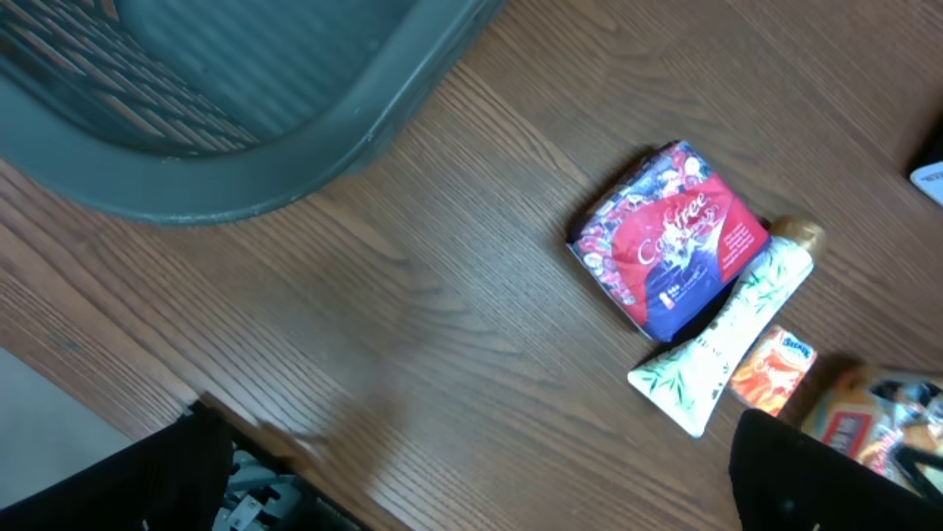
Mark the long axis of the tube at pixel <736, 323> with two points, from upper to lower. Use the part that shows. <817, 225> and <663, 412>
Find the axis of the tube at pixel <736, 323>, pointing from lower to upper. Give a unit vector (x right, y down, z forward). [0.66, -0.75, 0.05]
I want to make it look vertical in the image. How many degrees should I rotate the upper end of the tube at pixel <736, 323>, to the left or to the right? turn it to the left by 40°
